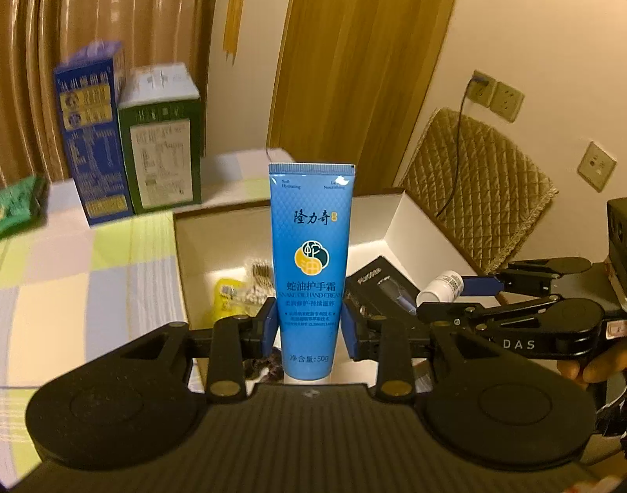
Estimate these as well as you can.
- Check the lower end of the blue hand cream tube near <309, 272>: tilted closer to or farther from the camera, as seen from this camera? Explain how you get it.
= Ends: lower <310, 380>; upper <308, 163>
Axis, upper to lower (right, down, forward): x=0.00, y=0.94, z=0.33
Result: Farther
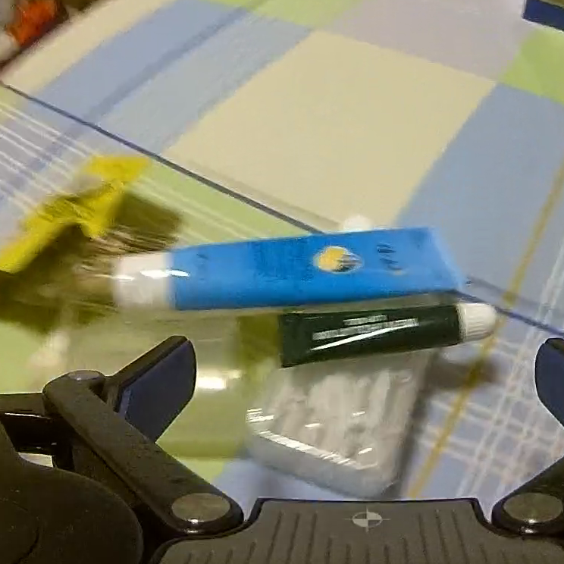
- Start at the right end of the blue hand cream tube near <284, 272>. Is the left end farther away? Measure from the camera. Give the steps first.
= Ends: left <109, 286>; right <460, 254>
Axis, right to left (right, down, forward): x=-0.99, y=0.10, z=-0.14
Result: No
